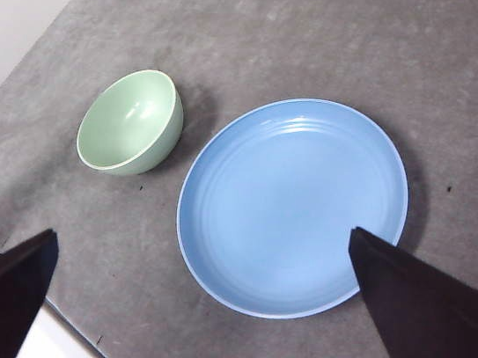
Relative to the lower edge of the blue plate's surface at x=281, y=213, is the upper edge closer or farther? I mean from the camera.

Farther.

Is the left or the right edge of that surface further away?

The left edge.

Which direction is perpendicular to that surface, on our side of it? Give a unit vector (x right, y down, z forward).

x=-0.37, y=-0.43, z=-0.82

